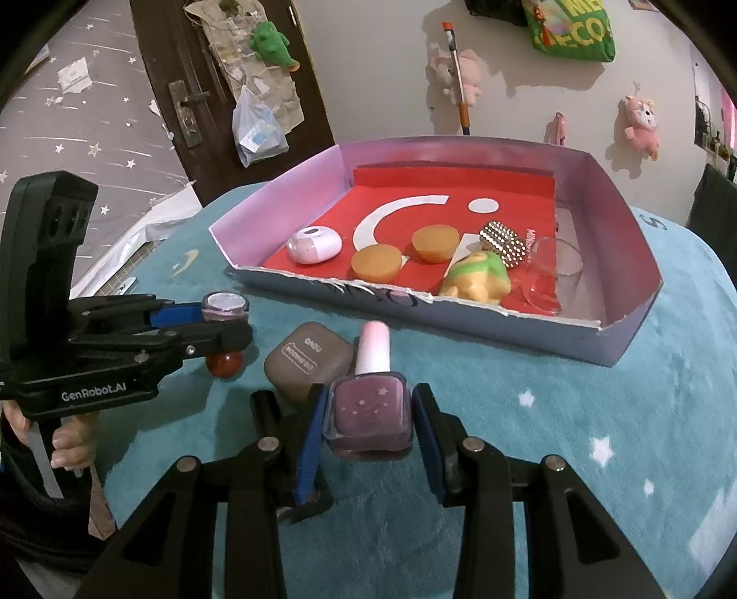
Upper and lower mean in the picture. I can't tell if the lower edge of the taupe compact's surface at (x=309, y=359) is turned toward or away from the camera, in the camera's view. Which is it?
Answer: toward
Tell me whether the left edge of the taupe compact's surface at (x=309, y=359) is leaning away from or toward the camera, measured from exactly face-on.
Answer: away
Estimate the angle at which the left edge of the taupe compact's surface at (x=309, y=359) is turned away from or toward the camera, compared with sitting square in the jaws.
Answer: 13° away
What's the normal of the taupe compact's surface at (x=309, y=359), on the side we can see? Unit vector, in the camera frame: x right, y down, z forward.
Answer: (-0.23, -0.70, -0.68)
